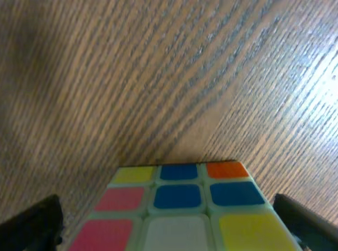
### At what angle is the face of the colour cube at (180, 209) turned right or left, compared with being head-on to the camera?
5° left.

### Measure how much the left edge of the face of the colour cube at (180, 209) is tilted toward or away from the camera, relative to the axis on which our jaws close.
5° away.

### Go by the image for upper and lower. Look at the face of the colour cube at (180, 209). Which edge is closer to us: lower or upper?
Lower.

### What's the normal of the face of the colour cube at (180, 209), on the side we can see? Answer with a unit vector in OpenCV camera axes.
[-0.07, -0.96, -0.26]

